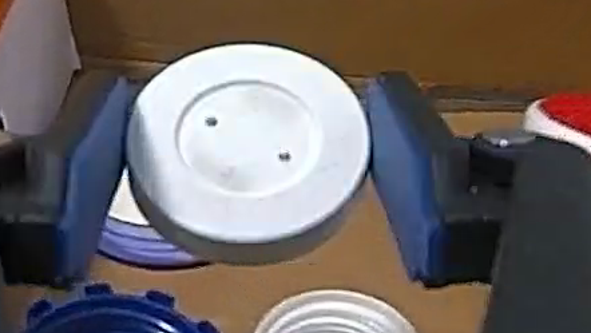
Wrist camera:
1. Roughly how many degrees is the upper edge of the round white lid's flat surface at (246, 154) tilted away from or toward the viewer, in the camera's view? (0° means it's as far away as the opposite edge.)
away by 26 degrees
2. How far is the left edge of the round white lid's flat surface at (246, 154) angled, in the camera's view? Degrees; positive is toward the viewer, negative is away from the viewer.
4
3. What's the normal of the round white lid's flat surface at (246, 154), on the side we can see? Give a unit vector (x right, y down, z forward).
[0.11, -0.43, -0.90]
